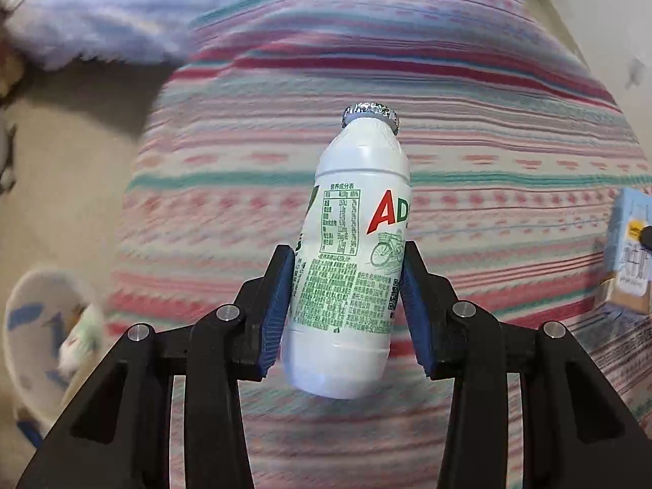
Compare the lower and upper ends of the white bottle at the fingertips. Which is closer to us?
lower
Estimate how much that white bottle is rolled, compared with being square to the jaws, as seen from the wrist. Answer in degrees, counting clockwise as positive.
12
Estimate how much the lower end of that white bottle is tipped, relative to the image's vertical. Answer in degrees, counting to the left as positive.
9
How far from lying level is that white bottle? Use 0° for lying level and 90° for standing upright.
9 deg
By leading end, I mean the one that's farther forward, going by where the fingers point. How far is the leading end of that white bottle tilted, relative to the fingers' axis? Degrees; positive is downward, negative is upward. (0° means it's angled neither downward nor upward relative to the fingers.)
-49
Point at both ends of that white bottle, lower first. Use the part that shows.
<326, 396> and <373, 103>
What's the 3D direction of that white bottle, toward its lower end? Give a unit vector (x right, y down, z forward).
x=-0.18, y=0.96, z=-0.20
